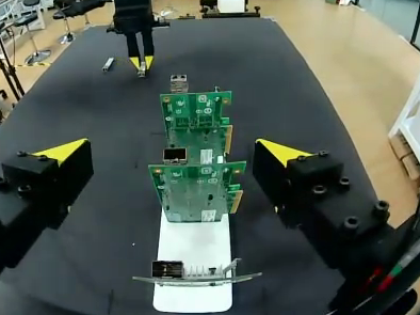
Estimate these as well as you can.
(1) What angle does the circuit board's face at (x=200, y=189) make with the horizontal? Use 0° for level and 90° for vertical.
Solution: 89°
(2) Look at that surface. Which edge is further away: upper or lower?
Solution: the lower edge
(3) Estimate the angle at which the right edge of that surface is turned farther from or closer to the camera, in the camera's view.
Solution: farther from the camera by 3°
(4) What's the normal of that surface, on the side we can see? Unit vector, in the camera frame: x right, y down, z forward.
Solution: [0.06, 0.81, -0.58]
